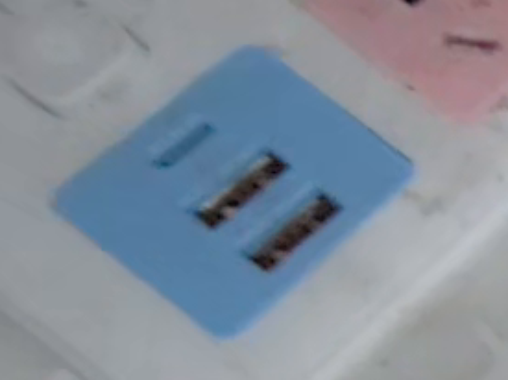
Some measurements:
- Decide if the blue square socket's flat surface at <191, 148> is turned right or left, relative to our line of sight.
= left
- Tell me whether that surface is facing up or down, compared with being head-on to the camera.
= up
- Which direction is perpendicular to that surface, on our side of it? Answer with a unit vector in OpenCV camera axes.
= [-0.48, -0.56, -0.68]
